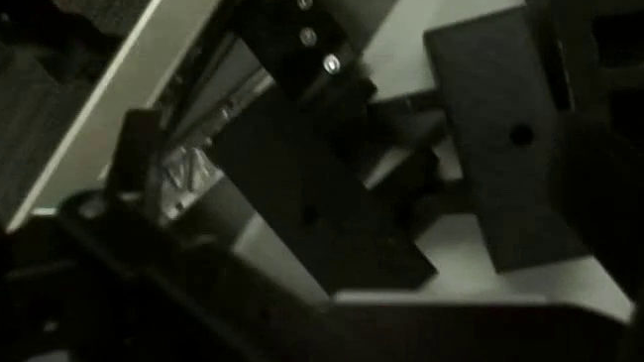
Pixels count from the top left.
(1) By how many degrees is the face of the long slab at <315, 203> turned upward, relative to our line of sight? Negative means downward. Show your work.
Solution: Normal (right, down, forward): x=0.06, y=0.15, z=-0.99
Result: -11
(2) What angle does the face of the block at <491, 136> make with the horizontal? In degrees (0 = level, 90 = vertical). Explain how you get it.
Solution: Normal (right, down, forward): x=-0.13, y=0.18, z=-0.98
Up: x=-0.12, y=0.18, z=-0.98
Result: 1°
